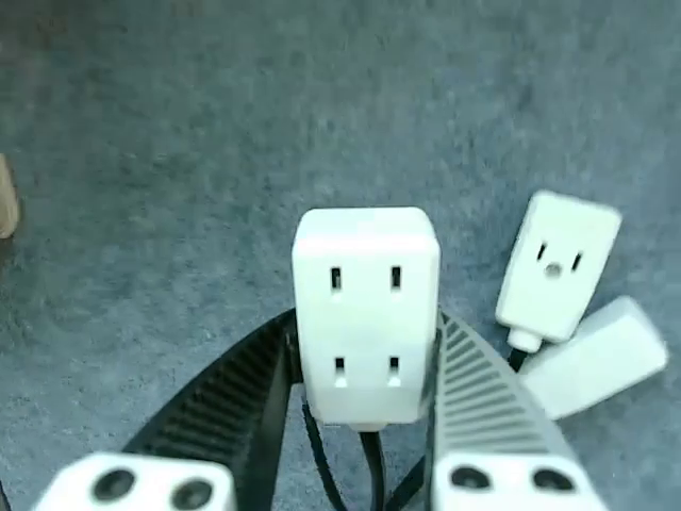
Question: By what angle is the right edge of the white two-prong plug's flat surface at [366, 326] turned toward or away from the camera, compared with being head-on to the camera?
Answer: 2° toward

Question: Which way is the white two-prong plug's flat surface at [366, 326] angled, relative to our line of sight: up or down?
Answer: down

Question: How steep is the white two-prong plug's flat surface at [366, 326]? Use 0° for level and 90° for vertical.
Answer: 15°

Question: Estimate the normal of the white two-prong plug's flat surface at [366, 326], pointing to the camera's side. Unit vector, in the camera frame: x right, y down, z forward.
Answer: (-0.08, 0.41, -0.91)

